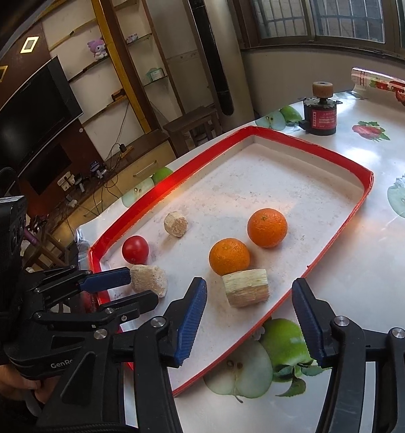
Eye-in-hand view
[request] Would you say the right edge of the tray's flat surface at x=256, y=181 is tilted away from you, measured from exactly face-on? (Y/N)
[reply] N
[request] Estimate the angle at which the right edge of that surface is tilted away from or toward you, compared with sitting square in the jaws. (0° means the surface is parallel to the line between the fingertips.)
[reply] toward by 11 deg
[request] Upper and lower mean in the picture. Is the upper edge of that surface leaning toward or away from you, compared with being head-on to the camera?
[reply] away
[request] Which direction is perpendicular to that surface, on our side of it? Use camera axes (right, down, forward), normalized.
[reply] x=-0.35, y=-0.63, z=-0.70
